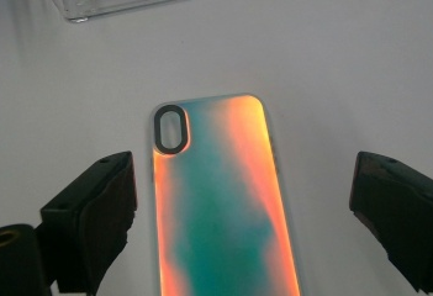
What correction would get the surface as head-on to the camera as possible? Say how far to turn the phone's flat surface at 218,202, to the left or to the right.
turn it left by 1°
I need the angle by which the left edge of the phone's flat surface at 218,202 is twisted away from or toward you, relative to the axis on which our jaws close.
0°
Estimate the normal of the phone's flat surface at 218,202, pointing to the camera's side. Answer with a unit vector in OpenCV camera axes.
x=0.01, y=-0.32, z=-0.95
